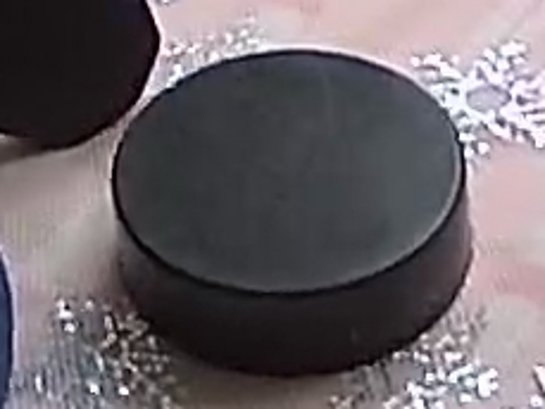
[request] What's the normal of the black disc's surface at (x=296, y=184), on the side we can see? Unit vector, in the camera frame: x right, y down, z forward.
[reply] (-0.06, -0.71, -0.70)
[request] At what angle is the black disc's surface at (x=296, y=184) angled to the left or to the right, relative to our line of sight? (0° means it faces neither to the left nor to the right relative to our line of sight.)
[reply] left by 4 deg
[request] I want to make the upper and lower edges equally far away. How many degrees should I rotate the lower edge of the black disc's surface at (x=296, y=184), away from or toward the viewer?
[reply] turn it away from the viewer by 46 deg
